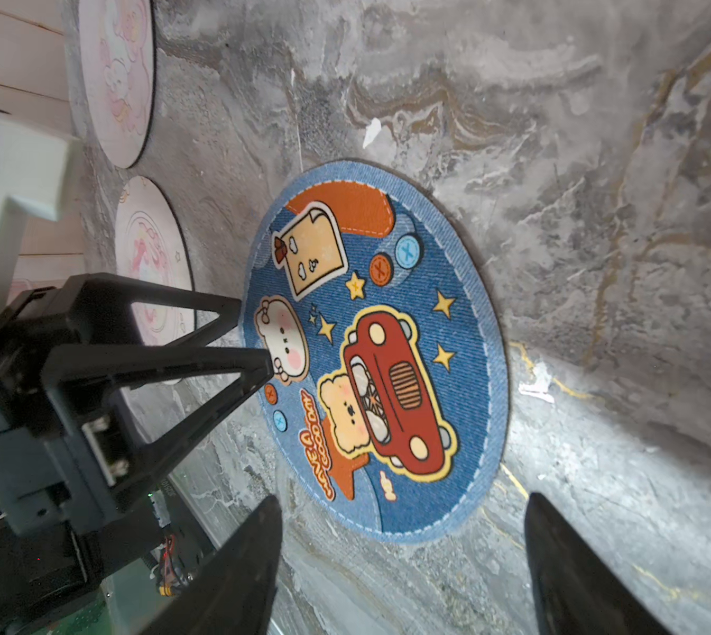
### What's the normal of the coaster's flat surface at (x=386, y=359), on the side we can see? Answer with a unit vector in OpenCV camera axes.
(-0.70, 0.17, -0.70)

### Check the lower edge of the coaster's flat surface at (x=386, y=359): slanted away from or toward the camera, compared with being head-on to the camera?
Away.

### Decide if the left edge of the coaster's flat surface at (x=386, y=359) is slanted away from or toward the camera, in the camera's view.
Away.

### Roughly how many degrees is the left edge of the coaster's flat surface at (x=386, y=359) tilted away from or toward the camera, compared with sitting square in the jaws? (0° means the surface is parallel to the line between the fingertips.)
Away by 36 deg.

